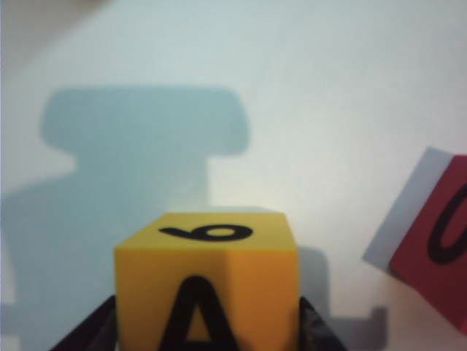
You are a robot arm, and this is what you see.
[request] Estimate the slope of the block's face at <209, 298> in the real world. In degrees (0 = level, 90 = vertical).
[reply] 3 degrees
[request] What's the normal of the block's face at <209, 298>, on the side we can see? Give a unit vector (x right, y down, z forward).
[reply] (-0.05, 0.06, -1.00)
